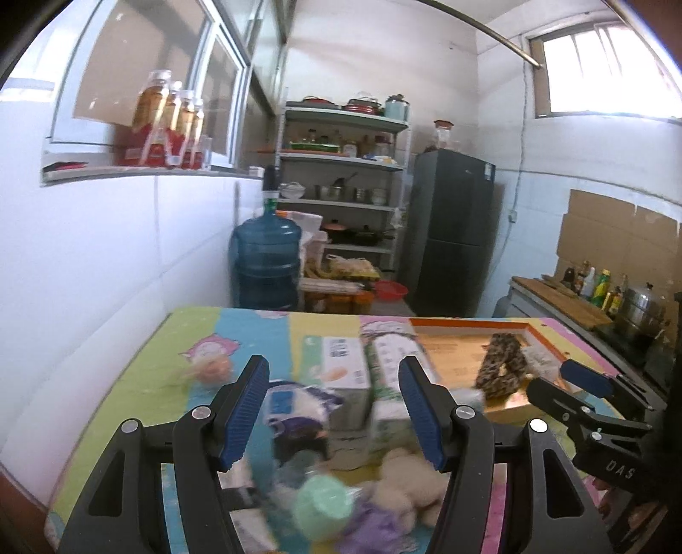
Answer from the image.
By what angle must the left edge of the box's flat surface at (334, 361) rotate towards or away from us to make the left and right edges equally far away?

turn it away from us by 3 degrees

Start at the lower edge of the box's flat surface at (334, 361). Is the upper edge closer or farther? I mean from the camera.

farther

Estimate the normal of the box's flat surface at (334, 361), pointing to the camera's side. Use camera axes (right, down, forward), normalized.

x=0.05, y=-0.93, z=-0.36

